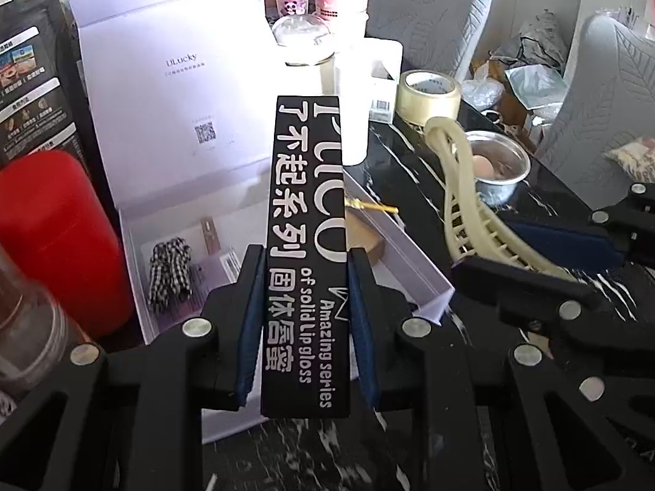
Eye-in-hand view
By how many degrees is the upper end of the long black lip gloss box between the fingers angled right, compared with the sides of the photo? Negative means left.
0

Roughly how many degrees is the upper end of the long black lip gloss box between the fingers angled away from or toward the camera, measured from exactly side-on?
away from the camera by 23°

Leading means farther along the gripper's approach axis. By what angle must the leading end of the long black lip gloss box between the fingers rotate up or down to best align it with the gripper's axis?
turn it down by 41°

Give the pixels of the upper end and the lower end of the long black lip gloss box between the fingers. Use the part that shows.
<307, 94> and <306, 420>

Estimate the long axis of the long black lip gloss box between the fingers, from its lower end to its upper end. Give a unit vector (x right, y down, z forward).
x=-0.02, y=-0.94, z=0.35

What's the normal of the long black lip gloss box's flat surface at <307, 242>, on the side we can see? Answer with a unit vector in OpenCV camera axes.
x=0.08, y=-0.35, z=-0.93

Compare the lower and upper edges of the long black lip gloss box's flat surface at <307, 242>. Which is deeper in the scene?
the upper edge

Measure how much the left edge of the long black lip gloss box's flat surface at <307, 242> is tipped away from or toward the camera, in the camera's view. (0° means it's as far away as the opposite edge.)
toward the camera by 2°

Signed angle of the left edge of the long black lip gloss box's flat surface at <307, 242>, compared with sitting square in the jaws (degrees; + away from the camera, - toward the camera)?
-1

